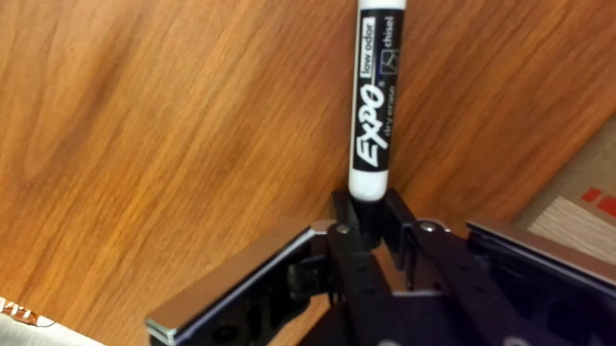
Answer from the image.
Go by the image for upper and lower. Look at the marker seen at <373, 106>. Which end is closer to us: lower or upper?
Upper.

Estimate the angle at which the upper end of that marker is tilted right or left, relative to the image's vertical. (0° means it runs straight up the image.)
4 degrees right.

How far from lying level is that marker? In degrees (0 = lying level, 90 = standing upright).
0 degrees.

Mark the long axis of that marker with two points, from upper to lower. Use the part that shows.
<381, 0> and <366, 201>

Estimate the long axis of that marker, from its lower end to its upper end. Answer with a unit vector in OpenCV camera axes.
(0.01, -0.94, -0.34)

